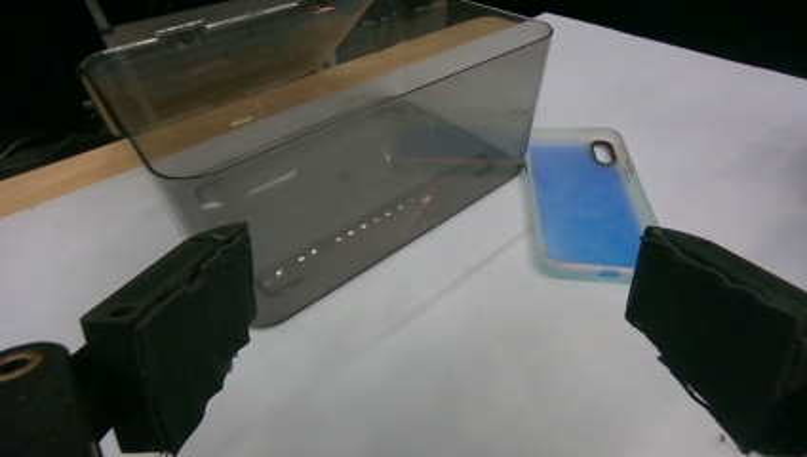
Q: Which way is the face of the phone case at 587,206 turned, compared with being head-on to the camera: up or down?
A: Up
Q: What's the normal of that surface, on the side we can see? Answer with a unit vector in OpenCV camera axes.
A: x=-0.03, y=-0.72, z=-0.70
